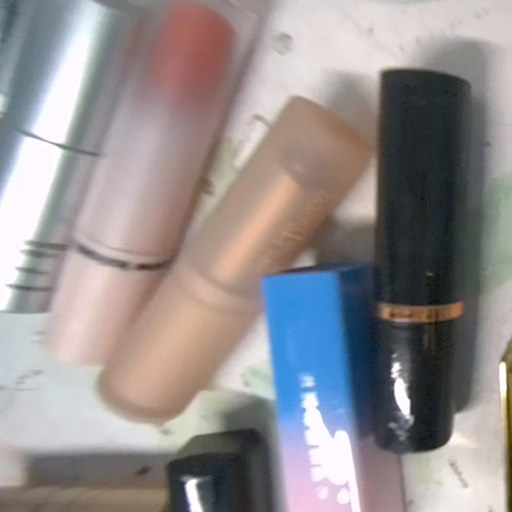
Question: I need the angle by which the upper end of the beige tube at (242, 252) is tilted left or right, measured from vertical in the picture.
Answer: 35 degrees right

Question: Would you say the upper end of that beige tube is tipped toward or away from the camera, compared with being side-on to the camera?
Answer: Toward

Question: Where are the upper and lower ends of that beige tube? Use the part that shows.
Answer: (337, 117) and (126, 417)

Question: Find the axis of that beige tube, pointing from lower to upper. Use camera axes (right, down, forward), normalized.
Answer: (0.48, -0.75, -0.46)

